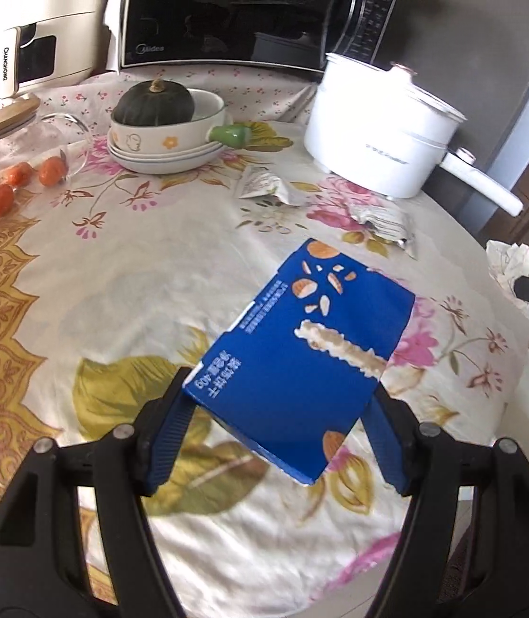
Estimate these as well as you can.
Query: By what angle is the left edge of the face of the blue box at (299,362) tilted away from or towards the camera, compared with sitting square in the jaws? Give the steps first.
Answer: Normal (right, down, forward): (0.03, -0.52, -0.85)
Line between the fingertips: (1.00, 0.01, -0.02)
Result: 3 degrees towards the camera.
